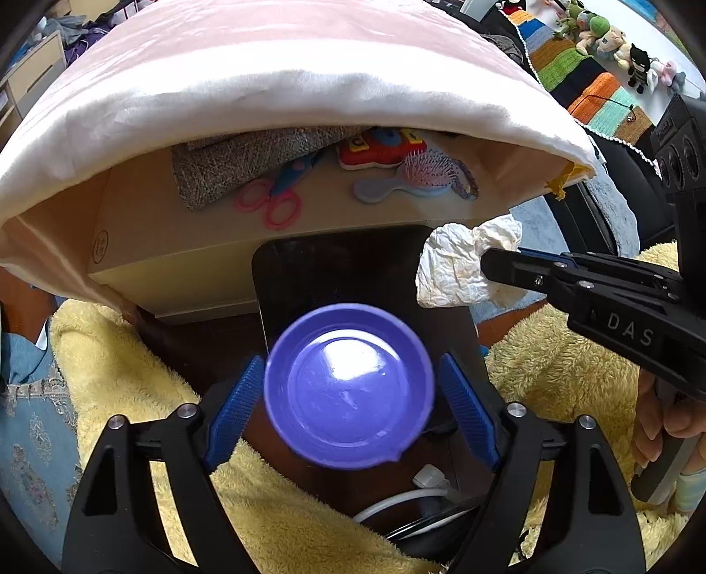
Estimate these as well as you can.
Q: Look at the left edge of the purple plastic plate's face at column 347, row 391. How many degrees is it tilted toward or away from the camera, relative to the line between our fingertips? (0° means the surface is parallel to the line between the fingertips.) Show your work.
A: Normal (right, down, forward): x=0.00, y=-0.42, z=-0.91
Line between the fingertips: x=1.00, y=0.01, z=0.01
Result: 1 deg away from the camera
